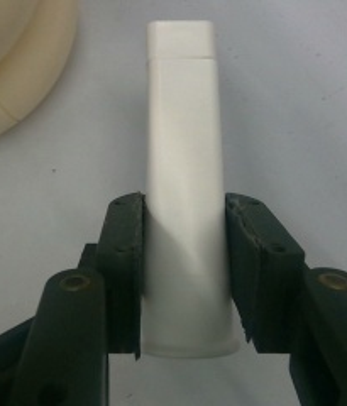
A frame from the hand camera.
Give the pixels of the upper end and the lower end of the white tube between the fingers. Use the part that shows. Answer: 181,21 and 187,356
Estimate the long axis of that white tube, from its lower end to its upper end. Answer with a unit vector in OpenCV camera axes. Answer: (-0.01, -0.99, 0.12)
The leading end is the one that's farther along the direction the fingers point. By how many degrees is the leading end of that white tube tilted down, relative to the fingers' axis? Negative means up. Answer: -65
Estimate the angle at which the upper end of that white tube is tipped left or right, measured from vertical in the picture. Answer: 1° left
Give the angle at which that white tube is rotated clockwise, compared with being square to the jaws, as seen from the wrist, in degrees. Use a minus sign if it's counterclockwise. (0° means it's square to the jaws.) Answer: -1
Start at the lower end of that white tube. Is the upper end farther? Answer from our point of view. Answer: yes
